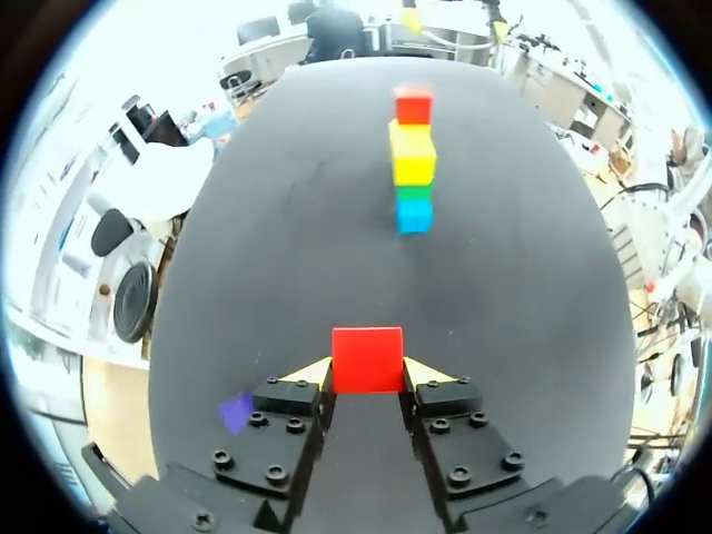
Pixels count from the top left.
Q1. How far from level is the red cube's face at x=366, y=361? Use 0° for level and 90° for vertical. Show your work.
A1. Normal (right, down, forward): (-0.07, -0.32, -0.94)
Up: (-0.11, -0.40, -0.91)
Result: 6 degrees

